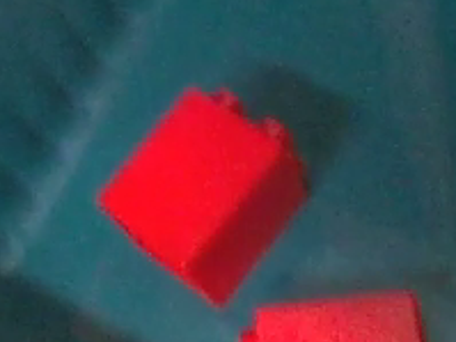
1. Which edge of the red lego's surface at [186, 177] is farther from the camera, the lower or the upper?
upper
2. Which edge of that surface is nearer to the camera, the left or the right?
right
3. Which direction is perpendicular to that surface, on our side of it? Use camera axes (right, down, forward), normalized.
(-0.19, -0.41, -0.89)
